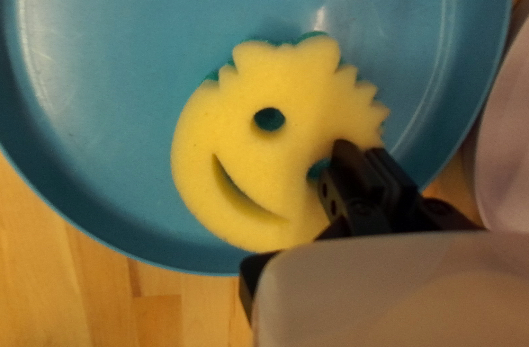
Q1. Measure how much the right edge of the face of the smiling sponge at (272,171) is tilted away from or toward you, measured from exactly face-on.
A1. 4 deg away from me

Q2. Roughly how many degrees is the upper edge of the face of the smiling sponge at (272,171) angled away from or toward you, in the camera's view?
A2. 20 deg toward me

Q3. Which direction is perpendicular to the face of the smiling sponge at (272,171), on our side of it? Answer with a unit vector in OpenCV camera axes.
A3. x=0.04, y=0.34, z=-0.94

